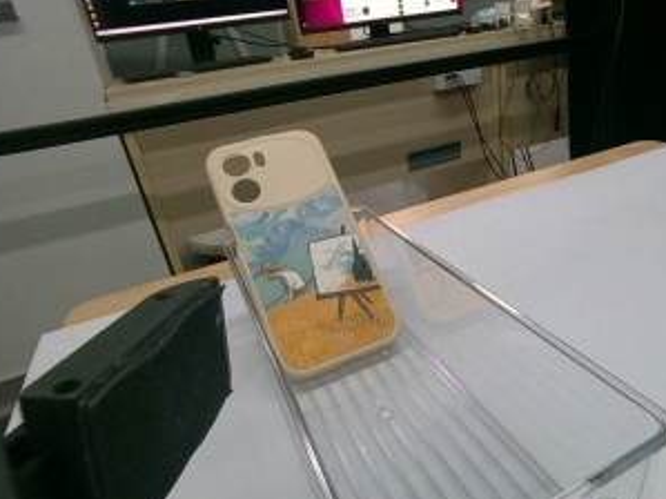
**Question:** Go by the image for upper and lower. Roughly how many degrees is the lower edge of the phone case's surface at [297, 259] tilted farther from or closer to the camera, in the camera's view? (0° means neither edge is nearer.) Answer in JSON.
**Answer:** {"direction": "closer", "degrees": 23}

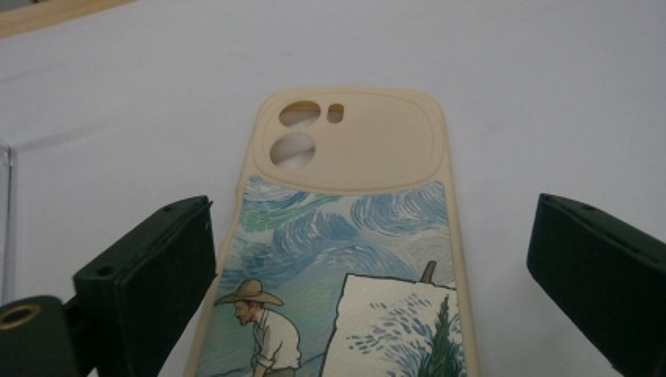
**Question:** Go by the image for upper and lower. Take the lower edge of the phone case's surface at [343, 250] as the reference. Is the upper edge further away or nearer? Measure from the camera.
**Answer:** Further away

